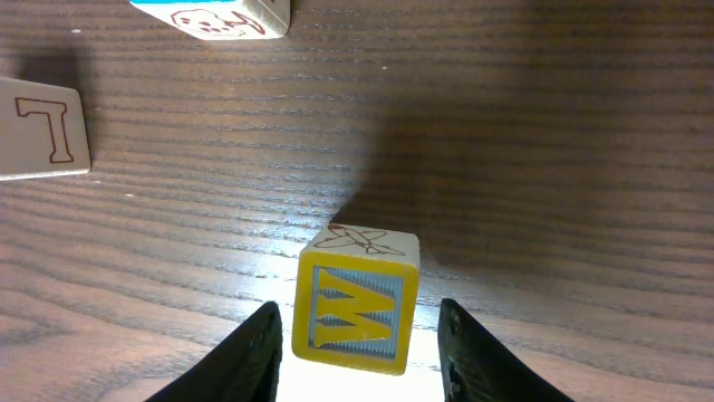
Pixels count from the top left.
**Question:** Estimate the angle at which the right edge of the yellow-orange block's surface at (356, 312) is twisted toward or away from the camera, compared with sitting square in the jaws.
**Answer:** 7° toward the camera.

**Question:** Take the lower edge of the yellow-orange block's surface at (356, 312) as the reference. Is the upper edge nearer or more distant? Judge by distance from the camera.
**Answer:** Nearer.

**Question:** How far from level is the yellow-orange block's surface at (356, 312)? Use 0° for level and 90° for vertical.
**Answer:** 2°.

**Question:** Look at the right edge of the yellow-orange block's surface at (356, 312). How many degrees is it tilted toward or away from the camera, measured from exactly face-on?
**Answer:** 8° toward the camera.

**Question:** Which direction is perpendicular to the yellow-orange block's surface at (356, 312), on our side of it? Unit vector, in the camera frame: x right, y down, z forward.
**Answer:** (-0.13, 0.12, -0.98)

